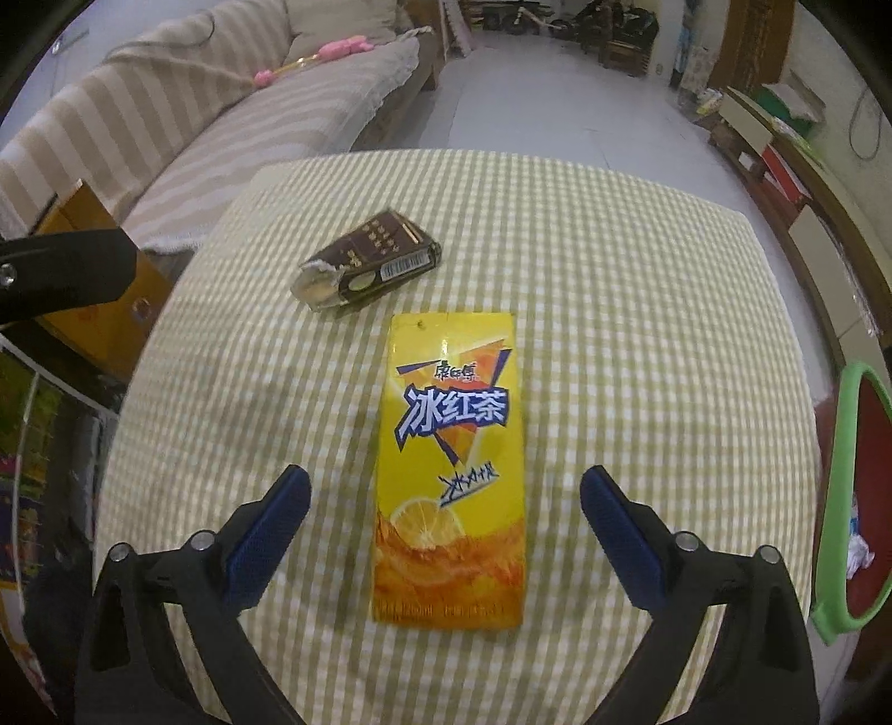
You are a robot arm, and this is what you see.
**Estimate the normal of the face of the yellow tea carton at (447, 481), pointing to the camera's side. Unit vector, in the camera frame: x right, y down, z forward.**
(-0.06, -0.44, -0.90)

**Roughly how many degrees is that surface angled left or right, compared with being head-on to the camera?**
Left by 3°

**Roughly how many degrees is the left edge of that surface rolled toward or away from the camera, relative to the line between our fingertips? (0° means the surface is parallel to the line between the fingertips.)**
Away by 4°

